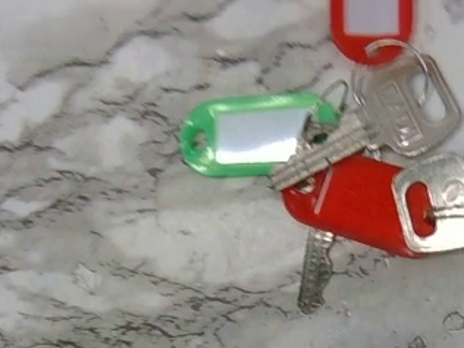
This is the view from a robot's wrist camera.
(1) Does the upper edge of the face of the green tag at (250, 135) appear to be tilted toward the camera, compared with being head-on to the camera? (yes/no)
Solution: no
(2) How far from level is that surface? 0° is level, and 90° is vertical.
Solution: 2°
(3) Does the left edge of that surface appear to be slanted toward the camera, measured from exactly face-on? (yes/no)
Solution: no
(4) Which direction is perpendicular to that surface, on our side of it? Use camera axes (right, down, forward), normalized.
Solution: (-0.44, -0.21, -0.87)
